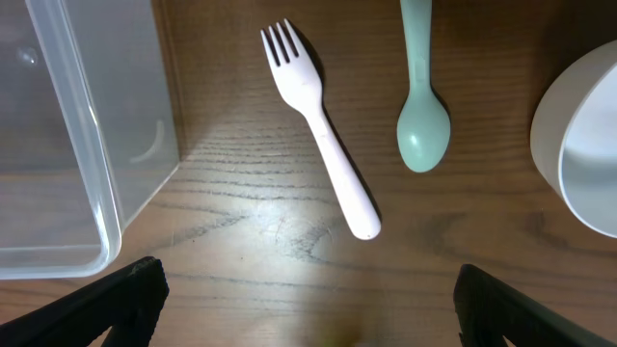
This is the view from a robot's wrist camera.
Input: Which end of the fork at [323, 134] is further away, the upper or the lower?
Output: The lower end.
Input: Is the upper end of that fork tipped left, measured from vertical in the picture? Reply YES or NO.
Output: YES
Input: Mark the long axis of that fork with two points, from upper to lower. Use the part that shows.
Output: [272, 24] and [372, 238]
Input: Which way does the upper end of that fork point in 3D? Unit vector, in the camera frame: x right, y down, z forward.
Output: (-0.43, -0.83, -0.37)
